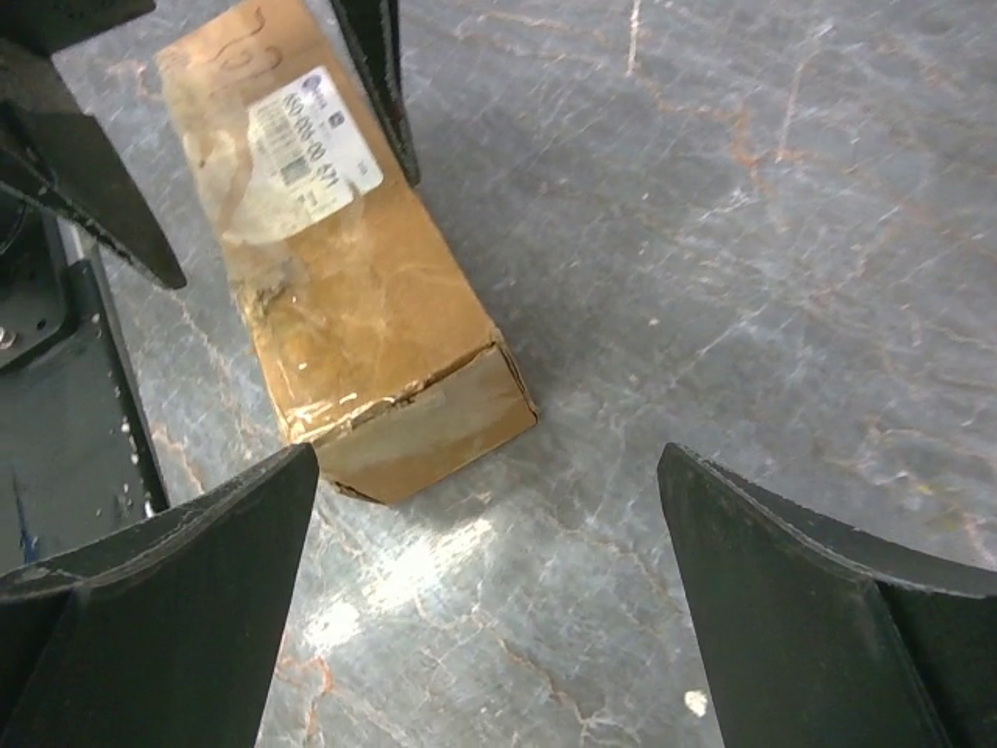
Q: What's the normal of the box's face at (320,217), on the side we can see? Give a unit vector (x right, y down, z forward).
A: x=-0.20, y=-0.40, z=-0.89
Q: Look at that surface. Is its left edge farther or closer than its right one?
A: farther
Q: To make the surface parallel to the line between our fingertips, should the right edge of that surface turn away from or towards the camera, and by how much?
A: turn it away from the camera by 12°
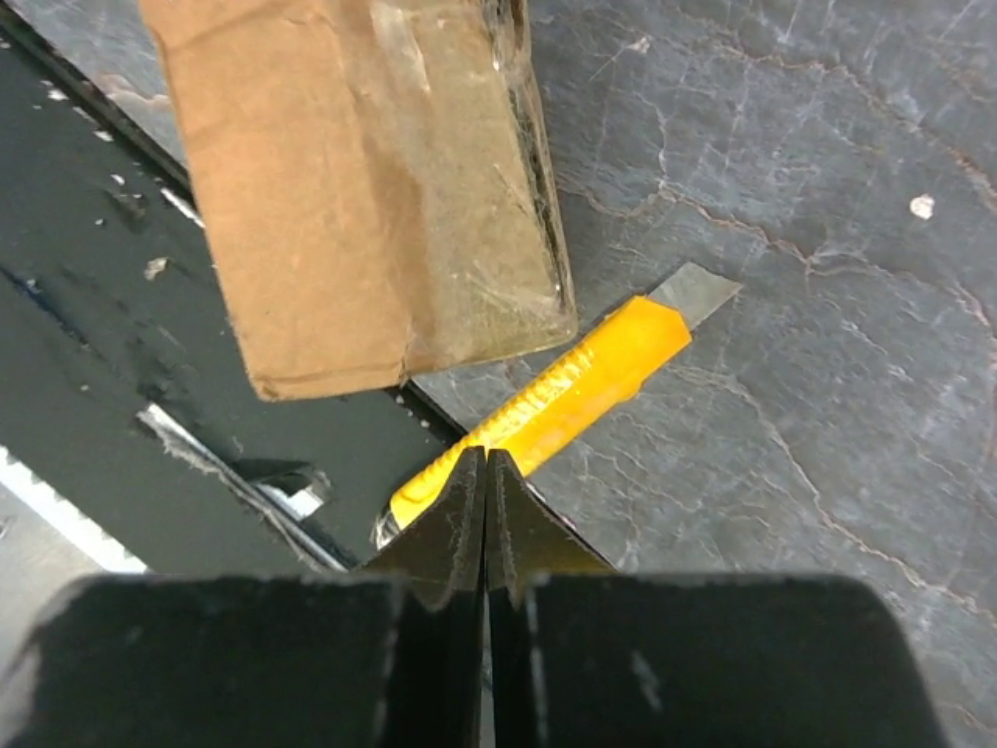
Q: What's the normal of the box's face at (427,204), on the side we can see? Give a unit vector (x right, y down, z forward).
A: x=0.11, y=0.20, z=-0.97
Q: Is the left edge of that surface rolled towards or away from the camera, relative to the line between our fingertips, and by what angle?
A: towards by 6°
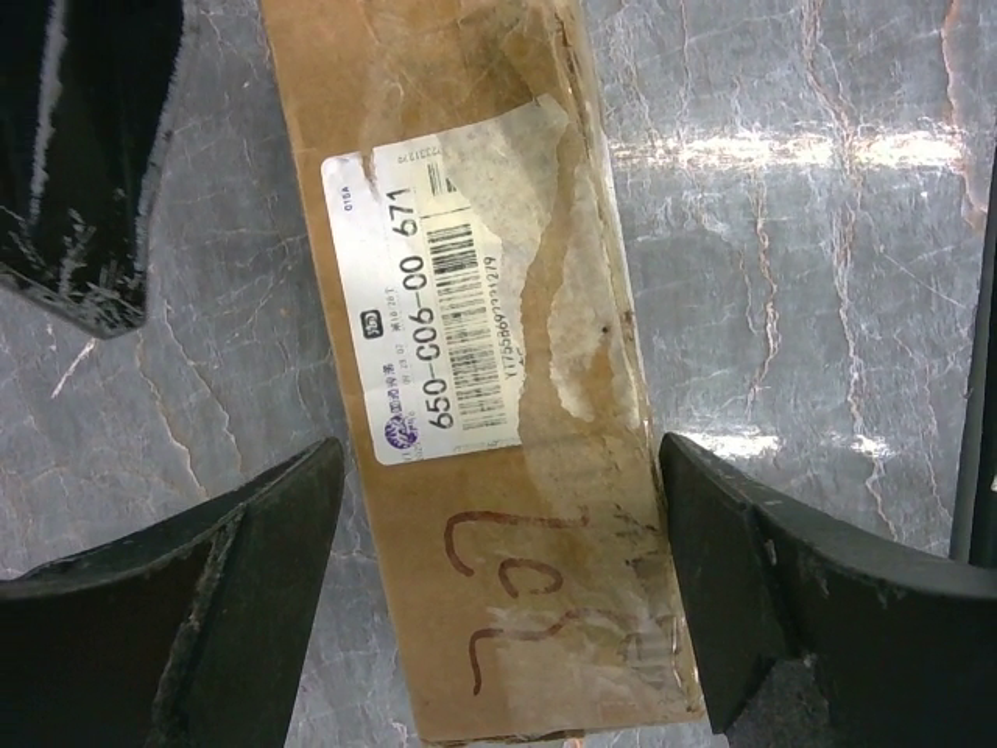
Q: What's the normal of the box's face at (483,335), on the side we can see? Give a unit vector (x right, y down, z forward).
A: x=-0.14, y=0.09, z=-0.99
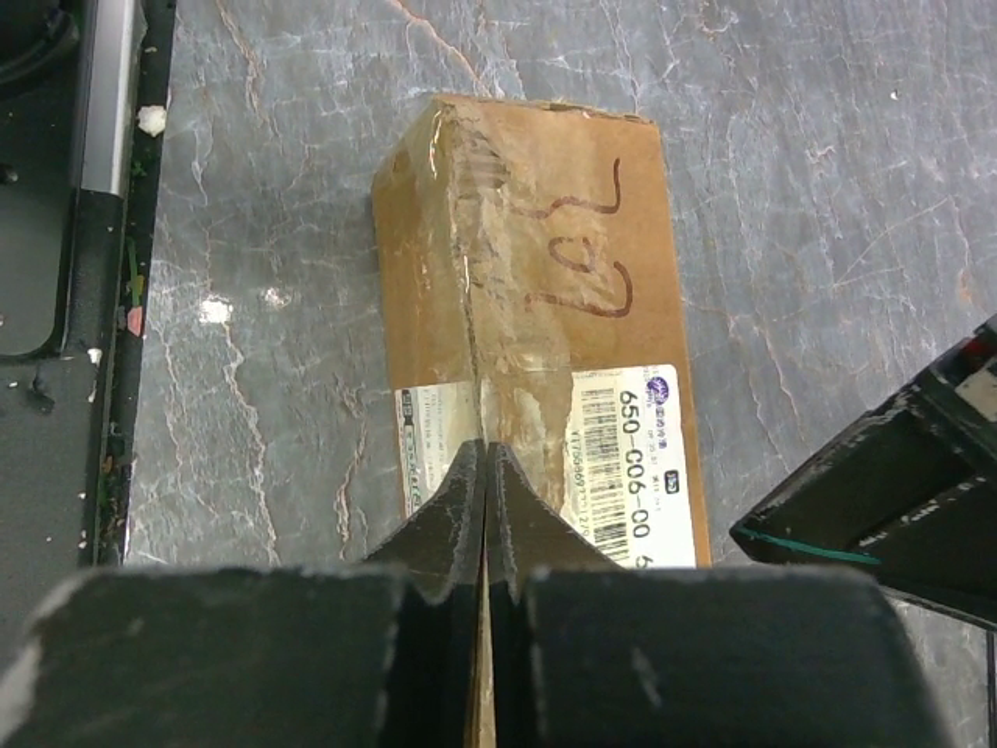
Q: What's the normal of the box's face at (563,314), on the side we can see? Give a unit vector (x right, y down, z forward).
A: x=0.39, y=-0.08, z=-0.92
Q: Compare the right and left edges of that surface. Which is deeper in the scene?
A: right
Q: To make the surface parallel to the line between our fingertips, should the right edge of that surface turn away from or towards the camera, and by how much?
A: turn it towards the camera by 23°
